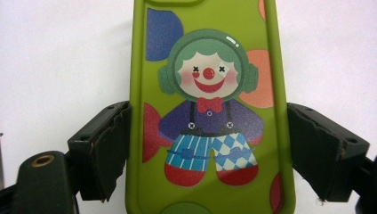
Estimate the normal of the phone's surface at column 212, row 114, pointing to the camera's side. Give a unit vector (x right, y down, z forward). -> [0.00, -0.17, -0.99]
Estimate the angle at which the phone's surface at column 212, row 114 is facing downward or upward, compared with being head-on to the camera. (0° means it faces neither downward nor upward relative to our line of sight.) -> 8° up
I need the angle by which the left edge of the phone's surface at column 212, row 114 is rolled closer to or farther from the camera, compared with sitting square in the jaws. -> 0°
